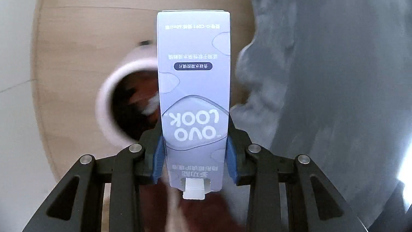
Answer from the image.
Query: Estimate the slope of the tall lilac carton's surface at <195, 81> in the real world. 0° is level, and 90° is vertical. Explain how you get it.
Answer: Normal (right, down, forward): [0.01, 0.34, -0.94]
Up: [0.31, 0.31, -0.90]
Result: 18°
